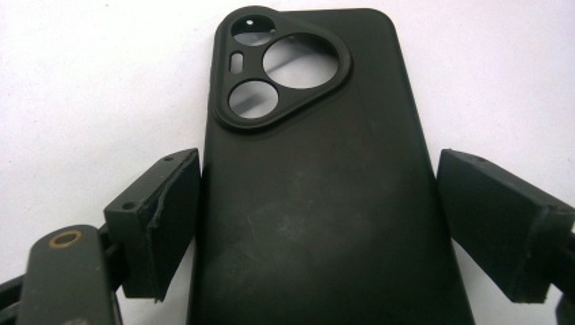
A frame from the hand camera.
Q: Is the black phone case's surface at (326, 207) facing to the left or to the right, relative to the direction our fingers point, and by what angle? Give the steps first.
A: Normal (right, down, forward): x=-0.04, y=-0.38, z=-0.93
Fingers: x=0.00, y=-0.30, z=0.95
Result: left by 3 deg
